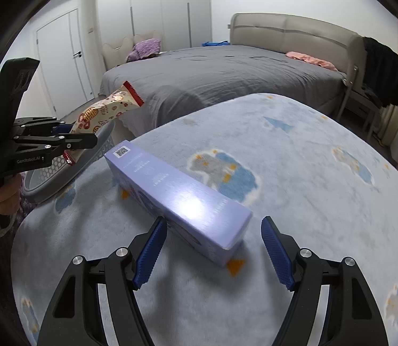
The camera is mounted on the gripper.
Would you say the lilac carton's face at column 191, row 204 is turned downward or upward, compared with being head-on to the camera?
Upward
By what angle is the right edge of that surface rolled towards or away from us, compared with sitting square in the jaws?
0°
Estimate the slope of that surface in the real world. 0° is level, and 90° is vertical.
2°
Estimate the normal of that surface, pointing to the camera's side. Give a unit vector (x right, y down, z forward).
x=-0.06, y=-0.68, z=-0.73
